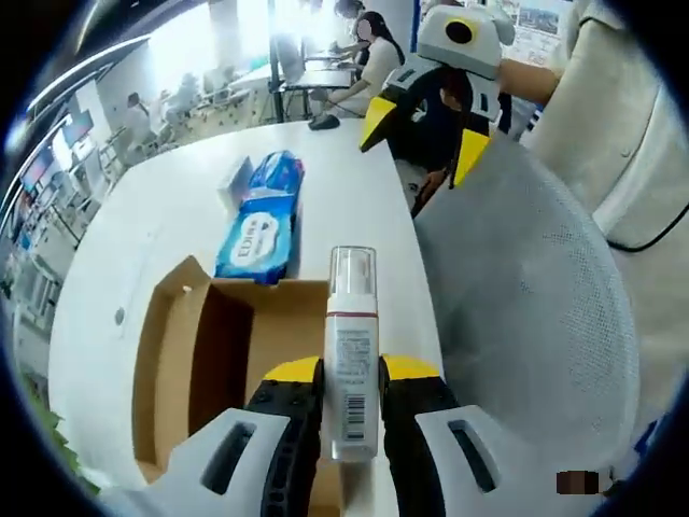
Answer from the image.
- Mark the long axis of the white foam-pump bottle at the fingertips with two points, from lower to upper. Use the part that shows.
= [352, 462] and [350, 246]
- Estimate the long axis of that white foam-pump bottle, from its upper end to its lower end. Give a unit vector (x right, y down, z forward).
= x=-0.01, y=0.87, z=-0.50
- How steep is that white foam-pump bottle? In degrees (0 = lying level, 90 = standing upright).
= 4°
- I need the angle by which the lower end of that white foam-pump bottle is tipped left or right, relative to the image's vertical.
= 0°
